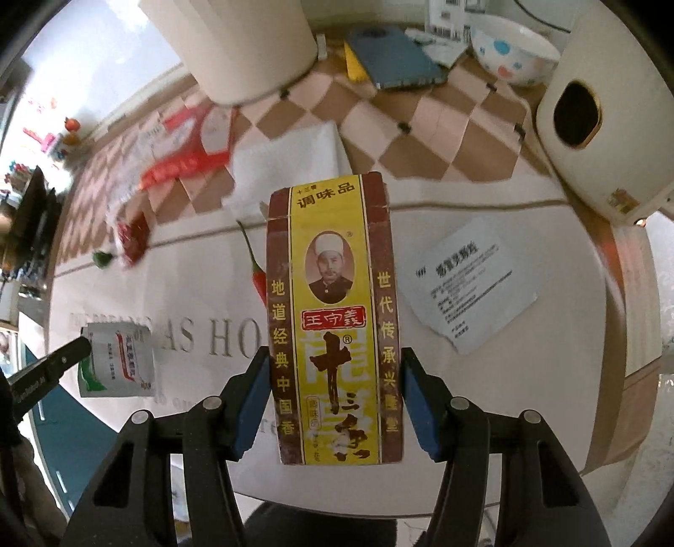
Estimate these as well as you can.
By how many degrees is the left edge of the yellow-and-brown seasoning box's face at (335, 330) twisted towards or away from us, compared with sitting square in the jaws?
8 degrees away

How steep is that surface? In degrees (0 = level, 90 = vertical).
5 degrees

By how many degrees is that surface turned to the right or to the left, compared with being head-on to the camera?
7 degrees left

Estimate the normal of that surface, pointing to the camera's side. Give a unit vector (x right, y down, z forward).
[-0.12, -0.20, -0.97]

